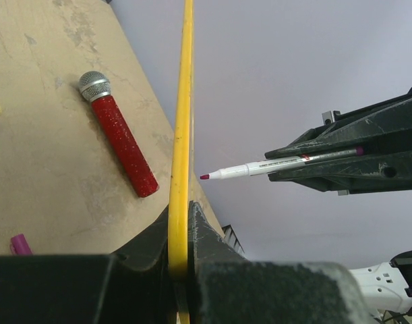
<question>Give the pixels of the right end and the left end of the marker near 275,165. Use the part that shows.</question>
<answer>363,150 and 200,177</answer>
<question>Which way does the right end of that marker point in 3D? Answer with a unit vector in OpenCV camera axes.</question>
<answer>x=0.99, y=-0.16, z=0.04</answer>
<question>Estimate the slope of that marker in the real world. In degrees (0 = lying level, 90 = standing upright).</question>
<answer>63 degrees.</answer>
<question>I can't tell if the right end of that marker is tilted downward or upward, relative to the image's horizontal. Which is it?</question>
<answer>Up.</answer>
